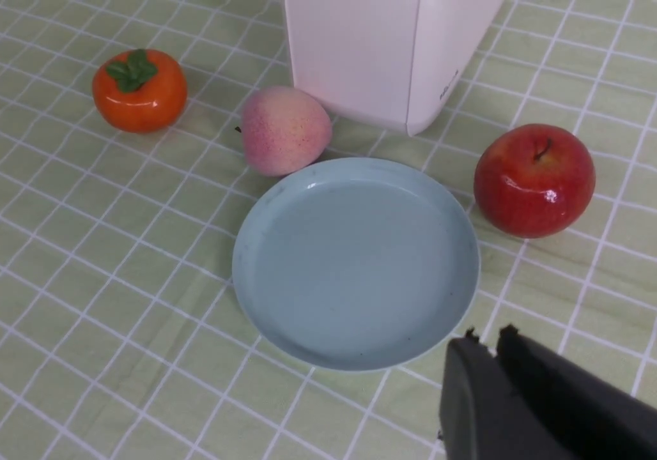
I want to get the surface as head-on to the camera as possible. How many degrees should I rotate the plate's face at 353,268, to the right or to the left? turn it to the right by 3 degrees
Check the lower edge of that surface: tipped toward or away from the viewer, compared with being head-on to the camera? toward the viewer
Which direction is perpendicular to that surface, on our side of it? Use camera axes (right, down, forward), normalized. x=-0.09, y=-0.51, z=-0.86
